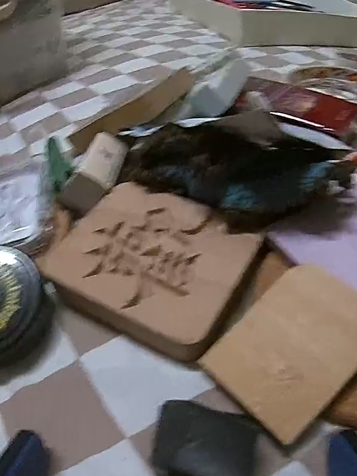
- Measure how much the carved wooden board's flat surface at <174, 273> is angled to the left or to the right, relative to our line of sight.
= 4 degrees to the left.
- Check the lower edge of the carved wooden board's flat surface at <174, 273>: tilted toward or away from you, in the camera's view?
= Toward me.
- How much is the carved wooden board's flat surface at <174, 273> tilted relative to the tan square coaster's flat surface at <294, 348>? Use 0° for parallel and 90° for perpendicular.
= 15 degrees.
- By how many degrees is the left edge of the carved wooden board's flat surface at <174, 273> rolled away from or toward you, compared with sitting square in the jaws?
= 3 degrees away from me.
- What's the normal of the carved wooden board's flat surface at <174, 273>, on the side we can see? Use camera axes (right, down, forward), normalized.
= (-0.05, -0.68, -0.73)
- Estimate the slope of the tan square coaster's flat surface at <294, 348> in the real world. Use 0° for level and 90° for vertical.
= 14 degrees.
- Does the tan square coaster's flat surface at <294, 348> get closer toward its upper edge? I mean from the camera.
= No.
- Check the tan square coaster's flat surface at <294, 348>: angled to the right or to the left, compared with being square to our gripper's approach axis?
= To the left.
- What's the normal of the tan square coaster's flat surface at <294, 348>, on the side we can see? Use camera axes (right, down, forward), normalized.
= (-0.28, -0.59, -0.76)
